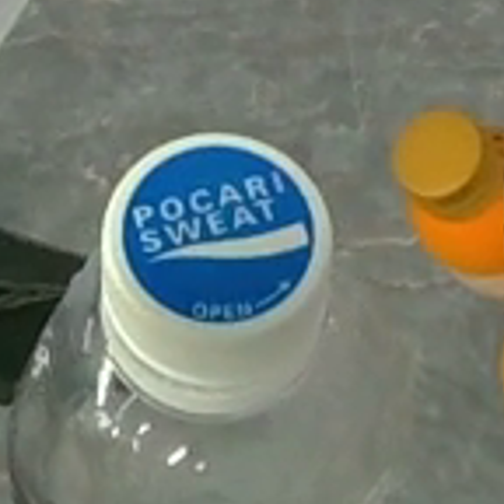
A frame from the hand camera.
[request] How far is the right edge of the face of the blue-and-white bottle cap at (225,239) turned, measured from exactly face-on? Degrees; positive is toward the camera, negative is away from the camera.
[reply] 0
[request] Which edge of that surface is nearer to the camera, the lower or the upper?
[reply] lower
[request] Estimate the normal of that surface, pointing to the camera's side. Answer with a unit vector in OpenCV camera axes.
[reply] (0.02, -0.32, -0.95)
